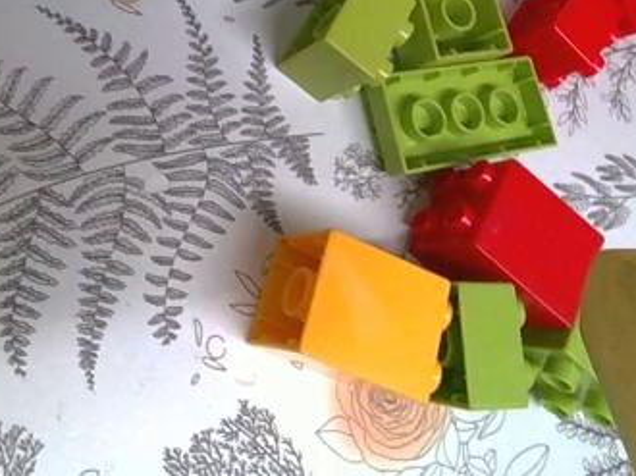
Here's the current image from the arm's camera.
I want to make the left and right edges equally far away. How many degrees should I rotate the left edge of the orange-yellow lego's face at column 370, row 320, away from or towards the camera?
turn it away from the camera by 32°

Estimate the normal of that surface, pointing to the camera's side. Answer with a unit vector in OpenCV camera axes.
[0.47, -0.06, -0.88]

